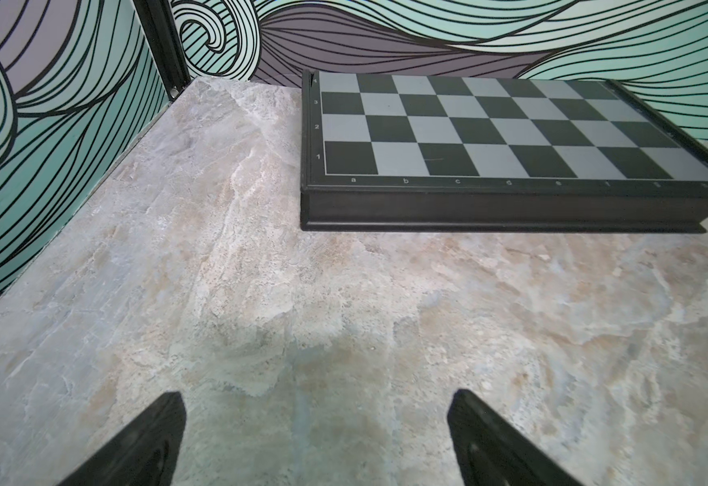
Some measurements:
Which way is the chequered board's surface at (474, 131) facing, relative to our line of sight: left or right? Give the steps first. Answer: Normal (right, down, forward): x=0.15, y=-0.60, z=-0.78
Result: right
